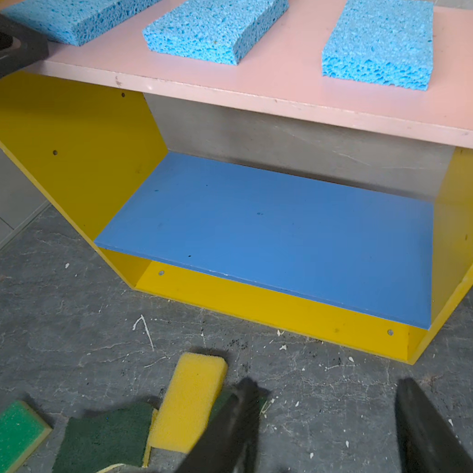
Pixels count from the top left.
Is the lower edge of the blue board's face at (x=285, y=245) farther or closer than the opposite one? Closer
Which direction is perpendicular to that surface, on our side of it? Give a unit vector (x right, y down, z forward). x=-0.21, y=-0.59, z=-0.78
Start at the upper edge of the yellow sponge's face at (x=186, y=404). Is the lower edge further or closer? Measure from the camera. Closer
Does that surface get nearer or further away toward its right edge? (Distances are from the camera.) Nearer
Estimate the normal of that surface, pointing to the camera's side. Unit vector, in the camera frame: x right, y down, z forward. x=-0.21, y=-0.59, z=-0.78
